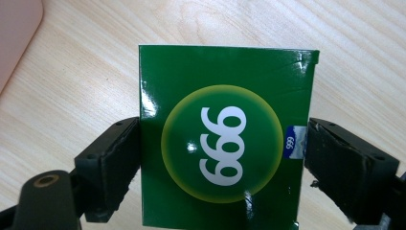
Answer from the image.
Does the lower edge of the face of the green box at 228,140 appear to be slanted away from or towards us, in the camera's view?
away
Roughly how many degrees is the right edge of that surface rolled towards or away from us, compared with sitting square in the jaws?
4° towards
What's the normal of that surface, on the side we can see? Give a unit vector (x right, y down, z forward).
(-0.06, 0.18, -0.98)
